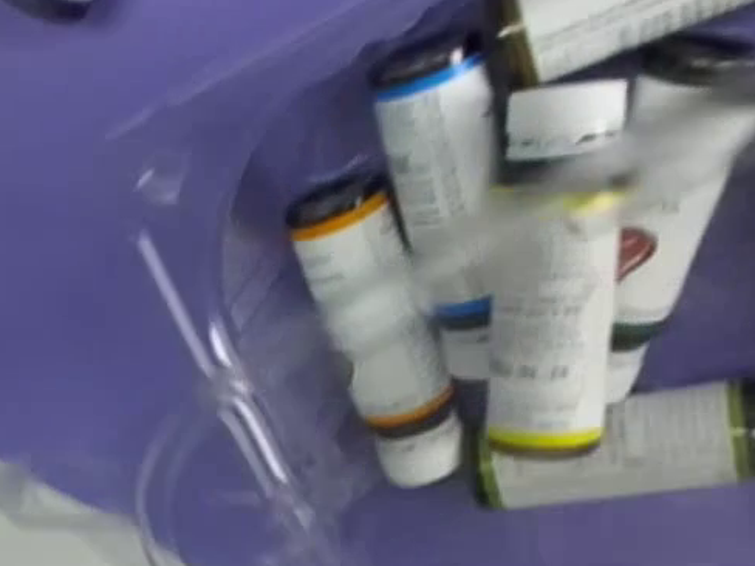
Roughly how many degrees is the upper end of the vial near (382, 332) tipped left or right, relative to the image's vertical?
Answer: Left by 20 deg
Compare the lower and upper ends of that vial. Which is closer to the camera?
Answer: Upper
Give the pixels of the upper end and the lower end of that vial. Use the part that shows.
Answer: (327, 182) and (436, 481)
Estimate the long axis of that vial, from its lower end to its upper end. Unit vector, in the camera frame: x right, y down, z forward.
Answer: [-0.33, -0.88, -0.35]
